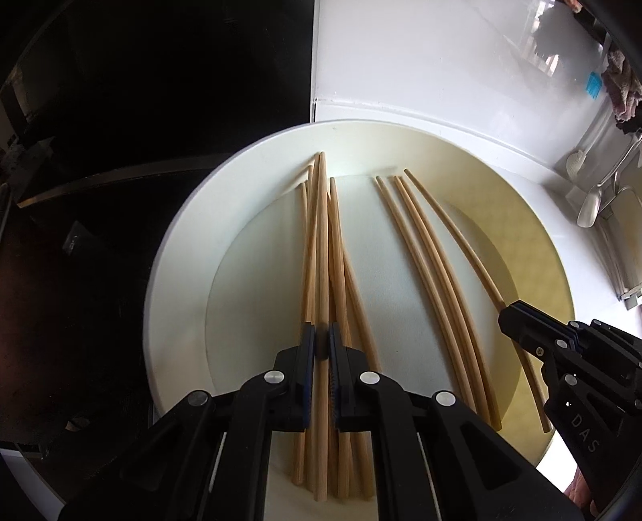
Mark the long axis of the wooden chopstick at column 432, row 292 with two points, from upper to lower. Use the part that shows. column 376, row 177 and column 471, row 412
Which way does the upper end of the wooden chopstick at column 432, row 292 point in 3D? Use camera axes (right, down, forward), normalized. (-0.26, -0.86, 0.43)
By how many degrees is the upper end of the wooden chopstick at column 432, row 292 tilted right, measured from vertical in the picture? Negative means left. -22
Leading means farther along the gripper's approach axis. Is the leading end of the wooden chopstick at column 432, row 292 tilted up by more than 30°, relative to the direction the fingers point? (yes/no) yes
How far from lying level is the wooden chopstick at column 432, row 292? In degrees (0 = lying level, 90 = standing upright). 1°
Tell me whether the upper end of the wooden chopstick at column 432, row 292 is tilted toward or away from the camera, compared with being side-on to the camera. away from the camera
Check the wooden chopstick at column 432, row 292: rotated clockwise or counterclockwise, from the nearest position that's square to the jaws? counterclockwise
